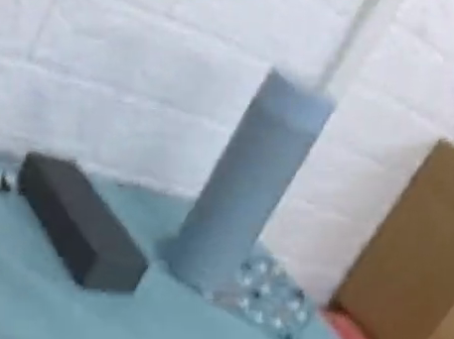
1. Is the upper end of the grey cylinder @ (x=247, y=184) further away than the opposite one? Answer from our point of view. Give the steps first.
Ends: upper (x=304, y=83); lower (x=189, y=285)
Axis, lower to upper (right, down, forward): [0.47, -0.85, -0.25]
Result: no
